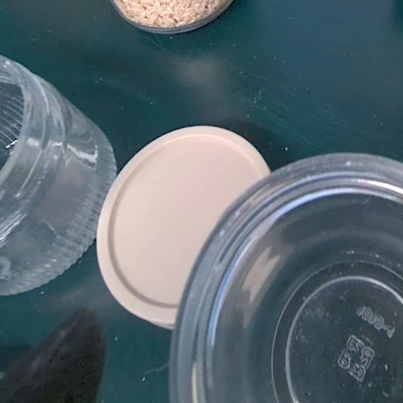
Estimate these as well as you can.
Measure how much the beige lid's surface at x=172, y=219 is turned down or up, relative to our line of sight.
16 degrees up
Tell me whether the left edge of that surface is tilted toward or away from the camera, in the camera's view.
Away from the camera
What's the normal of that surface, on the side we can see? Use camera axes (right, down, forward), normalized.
x=-0.29, y=-0.29, z=-0.91
